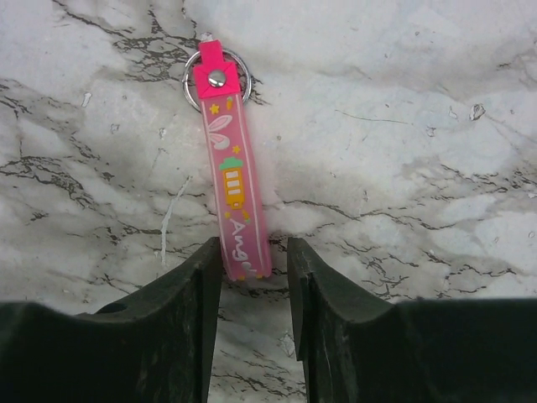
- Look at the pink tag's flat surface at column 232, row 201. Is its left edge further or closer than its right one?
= Further
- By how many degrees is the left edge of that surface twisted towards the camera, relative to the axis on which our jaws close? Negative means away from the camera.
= -6
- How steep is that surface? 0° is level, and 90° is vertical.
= 9 deg
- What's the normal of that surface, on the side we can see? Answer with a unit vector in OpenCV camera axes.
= x=-0.09, y=0.06, z=-0.99
